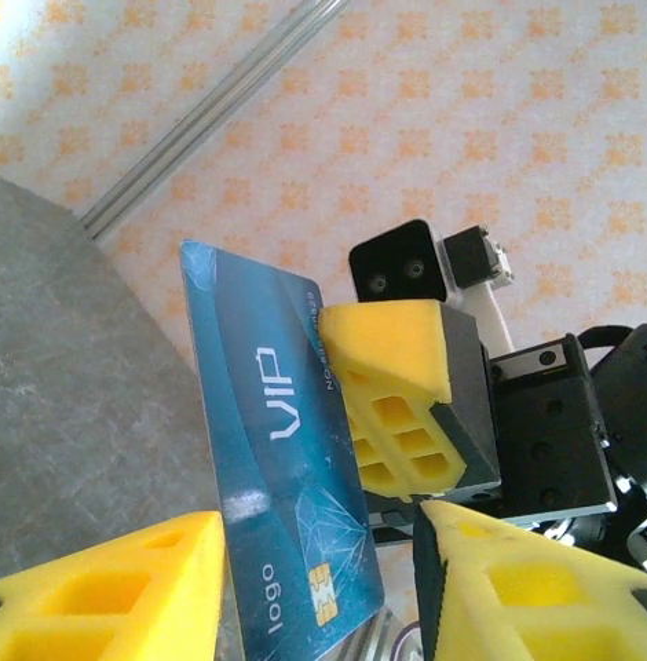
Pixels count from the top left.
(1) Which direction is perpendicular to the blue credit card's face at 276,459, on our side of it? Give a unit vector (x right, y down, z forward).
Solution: (0.82, -0.29, -0.50)
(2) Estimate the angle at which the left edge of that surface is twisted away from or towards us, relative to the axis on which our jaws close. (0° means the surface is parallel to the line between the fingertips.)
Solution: Towards by 56 degrees
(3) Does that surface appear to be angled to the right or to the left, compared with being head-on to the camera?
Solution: Right
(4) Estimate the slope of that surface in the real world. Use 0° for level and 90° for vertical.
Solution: 32 degrees
